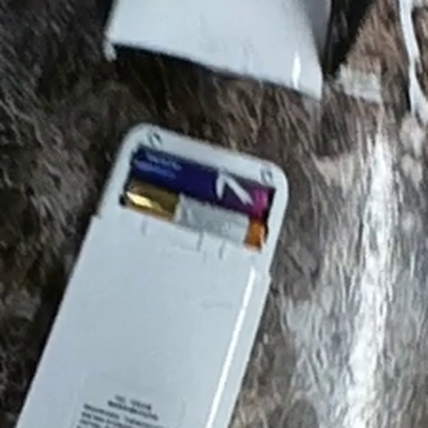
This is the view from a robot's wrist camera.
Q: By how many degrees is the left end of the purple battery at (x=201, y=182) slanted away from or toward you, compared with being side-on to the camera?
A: 2 deg toward
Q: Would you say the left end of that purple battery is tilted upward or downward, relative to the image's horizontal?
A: Up
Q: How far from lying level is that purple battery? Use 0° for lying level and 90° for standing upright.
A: 1 deg
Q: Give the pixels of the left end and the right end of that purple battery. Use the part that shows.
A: (x=132, y=160) and (x=269, y=204)
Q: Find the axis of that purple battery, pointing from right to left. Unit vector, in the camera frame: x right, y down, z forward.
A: [-0.95, -0.31, -0.06]
